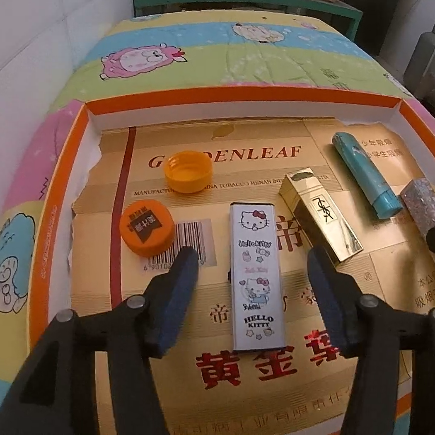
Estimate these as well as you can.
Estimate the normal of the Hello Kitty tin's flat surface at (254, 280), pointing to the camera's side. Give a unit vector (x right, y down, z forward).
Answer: (0.04, -0.45, -0.89)
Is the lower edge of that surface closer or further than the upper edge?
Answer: Closer
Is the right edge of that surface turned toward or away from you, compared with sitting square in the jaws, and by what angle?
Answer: Away by 8°
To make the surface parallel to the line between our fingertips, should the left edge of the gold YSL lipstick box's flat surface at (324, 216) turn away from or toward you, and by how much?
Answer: Turn it away from me by 5°
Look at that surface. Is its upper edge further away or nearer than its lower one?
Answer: Further away
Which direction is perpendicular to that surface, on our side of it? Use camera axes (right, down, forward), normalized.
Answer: (-0.02, -0.45, -0.89)
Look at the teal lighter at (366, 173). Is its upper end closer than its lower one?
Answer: No
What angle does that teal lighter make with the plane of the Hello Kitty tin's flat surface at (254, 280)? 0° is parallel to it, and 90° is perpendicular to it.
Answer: 7°
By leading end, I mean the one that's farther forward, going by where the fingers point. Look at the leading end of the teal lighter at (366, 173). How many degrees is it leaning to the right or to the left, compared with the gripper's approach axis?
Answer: Left by 17°
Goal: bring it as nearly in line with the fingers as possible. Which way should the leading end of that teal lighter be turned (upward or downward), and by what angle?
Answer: Turn it down by 35°
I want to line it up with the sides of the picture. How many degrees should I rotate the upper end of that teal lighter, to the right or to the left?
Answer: Turn it right by 33°
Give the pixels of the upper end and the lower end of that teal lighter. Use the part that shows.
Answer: (337, 132) and (393, 216)
